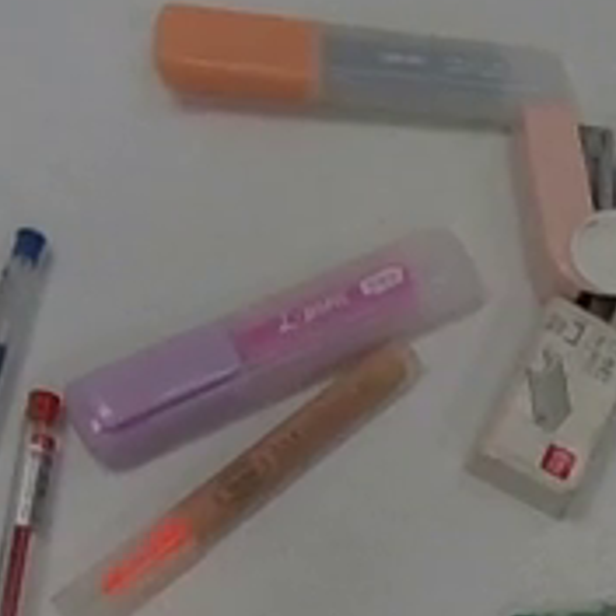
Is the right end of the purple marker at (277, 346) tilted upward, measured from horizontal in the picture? Yep
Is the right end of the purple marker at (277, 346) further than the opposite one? Yep
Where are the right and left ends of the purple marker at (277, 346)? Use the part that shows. (470, 258) and (79, 437)
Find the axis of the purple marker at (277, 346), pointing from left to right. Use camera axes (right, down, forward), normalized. [0.87, -0.40, 0.30]
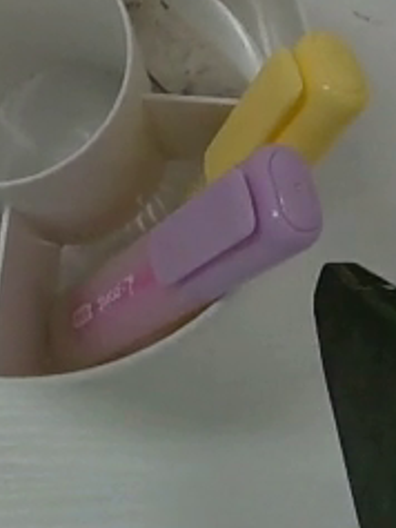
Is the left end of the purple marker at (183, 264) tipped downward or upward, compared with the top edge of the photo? Downward
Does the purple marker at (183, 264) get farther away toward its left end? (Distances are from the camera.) Yep
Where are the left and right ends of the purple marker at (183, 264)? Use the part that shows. (53, 355) and (314, 172)
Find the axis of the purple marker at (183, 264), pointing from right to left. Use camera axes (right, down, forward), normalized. [-0.58, 0.40, 0.71]
